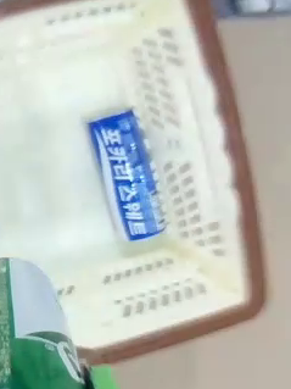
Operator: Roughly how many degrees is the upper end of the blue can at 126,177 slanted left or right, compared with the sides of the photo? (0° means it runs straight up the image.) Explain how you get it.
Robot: Ends: upper 106,115; lower 145,239
Result: left by 18 deg
